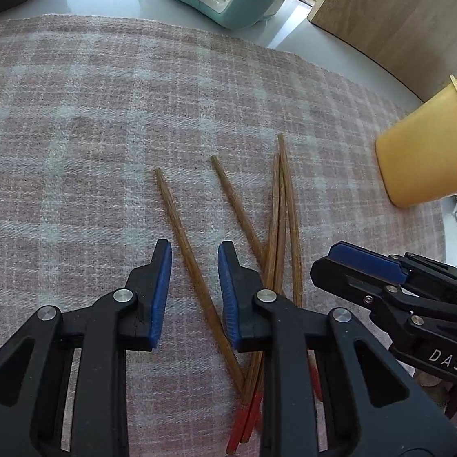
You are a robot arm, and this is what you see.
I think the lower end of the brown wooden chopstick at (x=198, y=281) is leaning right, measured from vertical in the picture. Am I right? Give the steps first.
Ends: lower (x=243, y=390); upper (x=156, y=168)
Result: yes

